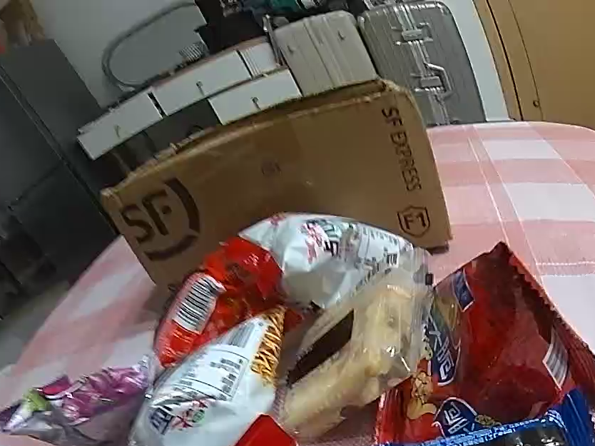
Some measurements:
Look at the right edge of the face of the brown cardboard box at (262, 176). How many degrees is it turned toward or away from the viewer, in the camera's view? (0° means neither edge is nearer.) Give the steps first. Normal (right, down, forward): (-0.09, 0.39, -0.92)
Result: 9° toward the viewer
